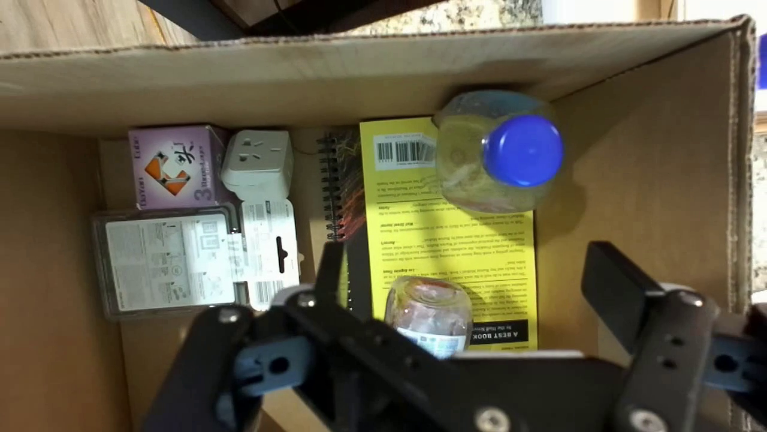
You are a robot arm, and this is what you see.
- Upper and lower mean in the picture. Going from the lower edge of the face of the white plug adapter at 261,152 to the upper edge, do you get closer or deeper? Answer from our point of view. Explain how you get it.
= Normal (right, down, forward): [0.04, -0.55, -0.83]
Result: deeper
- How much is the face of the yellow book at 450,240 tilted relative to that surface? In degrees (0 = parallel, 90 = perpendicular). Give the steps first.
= Normal (right, down, forward): [-0.01, 0.13, -0.99]
Other normal: [0.04, -0.55, -0.83]
Result: 41°
